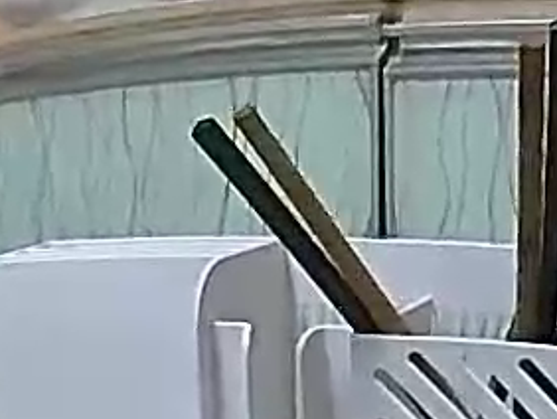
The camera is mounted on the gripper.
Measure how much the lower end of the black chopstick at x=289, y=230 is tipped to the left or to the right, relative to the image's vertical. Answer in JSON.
{"direction": "right", "degrees": 40}
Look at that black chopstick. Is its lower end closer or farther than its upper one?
Farther.
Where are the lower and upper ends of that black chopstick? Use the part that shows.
x=380, y=342 and x=197, y=121
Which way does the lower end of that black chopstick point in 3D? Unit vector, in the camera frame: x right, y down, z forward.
x=0.60, y=0.76, z=0.25
